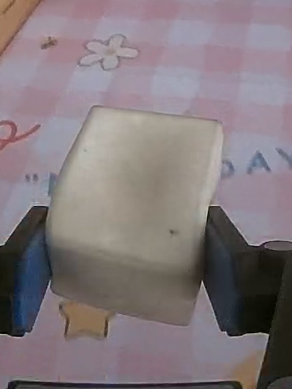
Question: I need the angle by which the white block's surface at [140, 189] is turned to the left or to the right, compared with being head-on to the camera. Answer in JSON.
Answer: {"direction": "left", "degrees": 5}

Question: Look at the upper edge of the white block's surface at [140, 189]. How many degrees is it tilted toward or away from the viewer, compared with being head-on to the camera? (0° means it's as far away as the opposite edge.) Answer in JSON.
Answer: {"direction": "away", "degrees": 37}

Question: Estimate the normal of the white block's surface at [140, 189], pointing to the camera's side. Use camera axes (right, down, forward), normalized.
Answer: x=-0.06, y=-0.59, z=-0.80

